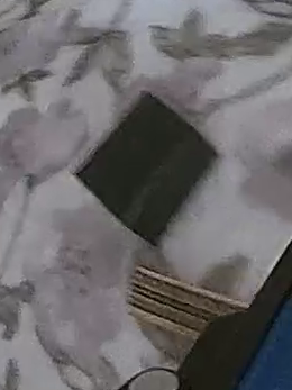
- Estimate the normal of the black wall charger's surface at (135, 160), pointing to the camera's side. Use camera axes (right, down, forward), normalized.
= x=-0.47, y=-0.39, z=-0.79
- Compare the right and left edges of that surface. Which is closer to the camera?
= right
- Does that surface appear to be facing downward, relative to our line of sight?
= no
